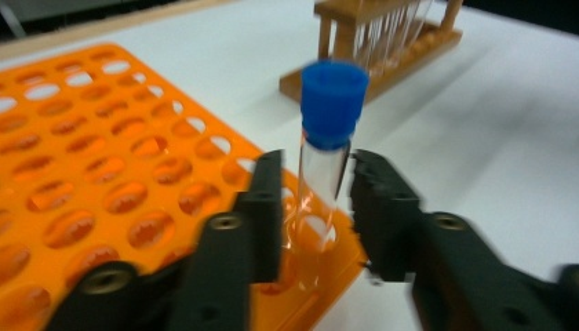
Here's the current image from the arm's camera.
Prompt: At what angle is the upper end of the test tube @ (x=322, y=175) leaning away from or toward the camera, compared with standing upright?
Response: 2° away from the camera

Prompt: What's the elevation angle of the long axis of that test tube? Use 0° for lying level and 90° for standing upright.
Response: 88°

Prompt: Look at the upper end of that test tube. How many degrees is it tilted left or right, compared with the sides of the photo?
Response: 9° right

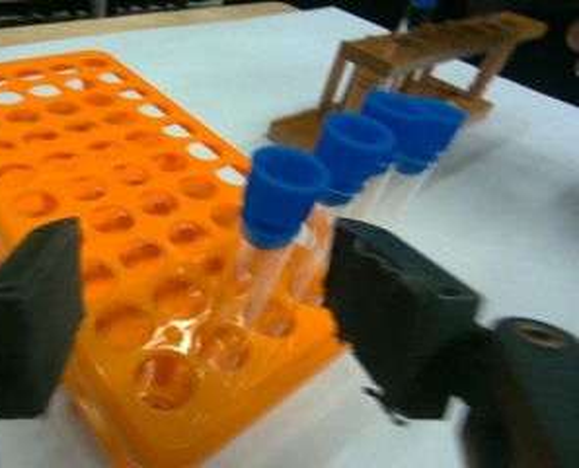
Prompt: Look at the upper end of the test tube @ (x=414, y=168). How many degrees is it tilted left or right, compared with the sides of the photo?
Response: 33° right

